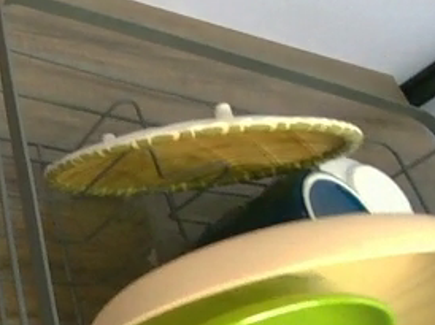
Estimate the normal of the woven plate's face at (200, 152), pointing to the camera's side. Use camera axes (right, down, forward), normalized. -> [0.14, 0.97, -0.20]
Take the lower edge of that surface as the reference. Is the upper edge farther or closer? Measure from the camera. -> Closer
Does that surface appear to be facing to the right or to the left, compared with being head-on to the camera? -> To the right
